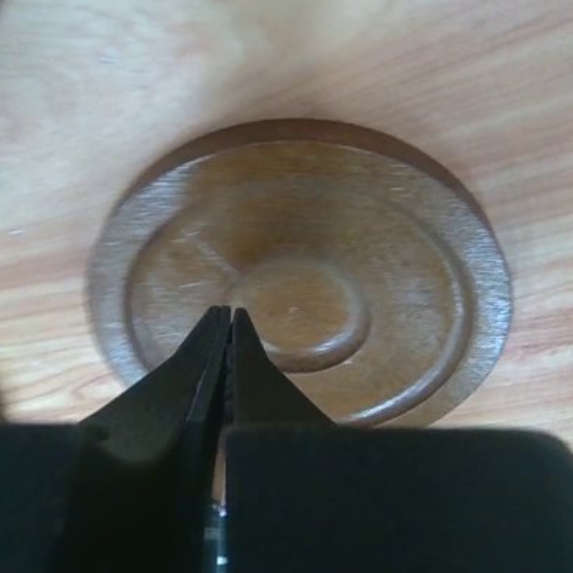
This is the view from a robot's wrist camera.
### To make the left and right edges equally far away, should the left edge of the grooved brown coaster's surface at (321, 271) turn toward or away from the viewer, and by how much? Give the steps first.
Normal (right, down, forward): (-0.04, 0.61, -0.79)
Result: 0 deg

